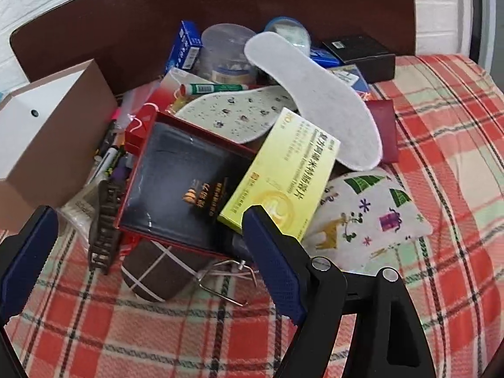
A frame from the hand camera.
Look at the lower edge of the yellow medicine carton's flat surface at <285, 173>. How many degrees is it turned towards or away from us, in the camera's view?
towards by 27 deg
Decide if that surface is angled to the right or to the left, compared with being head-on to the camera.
right
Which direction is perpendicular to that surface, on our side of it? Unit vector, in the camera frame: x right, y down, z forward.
x=0.13, y=-0.38, z=-0.91
